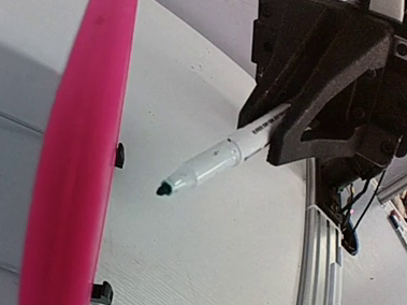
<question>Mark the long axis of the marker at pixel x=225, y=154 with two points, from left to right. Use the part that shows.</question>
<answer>x=158, y=195 and x=292, y=111</answer>
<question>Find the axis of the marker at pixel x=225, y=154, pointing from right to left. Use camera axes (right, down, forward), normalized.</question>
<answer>x=-0.65, y=0.37, z=-0.66</answer>
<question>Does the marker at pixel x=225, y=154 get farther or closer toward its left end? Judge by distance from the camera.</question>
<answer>Closer.</answer>
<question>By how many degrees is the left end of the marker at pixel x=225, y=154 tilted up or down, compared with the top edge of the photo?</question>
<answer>32° down.</answer>
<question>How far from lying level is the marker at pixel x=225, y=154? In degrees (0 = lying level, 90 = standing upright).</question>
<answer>14°.</answer>
